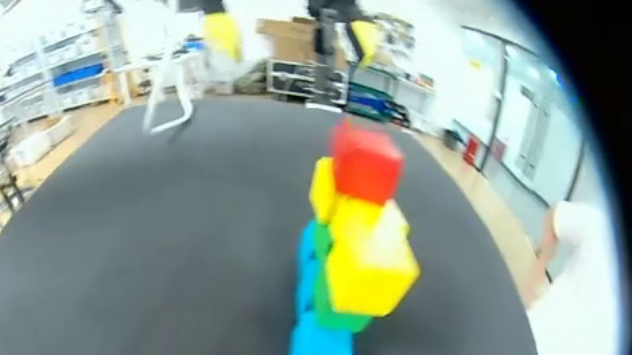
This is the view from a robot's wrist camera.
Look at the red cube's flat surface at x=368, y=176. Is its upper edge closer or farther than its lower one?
Closer.
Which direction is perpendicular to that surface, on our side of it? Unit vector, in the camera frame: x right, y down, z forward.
(-0.01, 0.49, -0.87)
